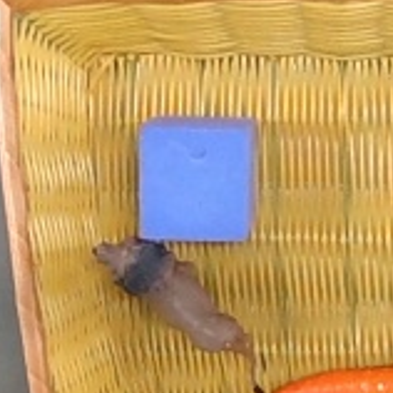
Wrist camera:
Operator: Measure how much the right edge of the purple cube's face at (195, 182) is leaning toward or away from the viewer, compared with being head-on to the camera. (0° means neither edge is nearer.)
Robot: 12 deg toward
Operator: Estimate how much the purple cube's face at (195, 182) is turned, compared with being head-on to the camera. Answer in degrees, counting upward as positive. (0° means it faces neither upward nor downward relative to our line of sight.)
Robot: -5
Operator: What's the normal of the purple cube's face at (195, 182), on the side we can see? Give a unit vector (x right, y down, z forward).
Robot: x=-0.21, y=0.09, z=-0.97
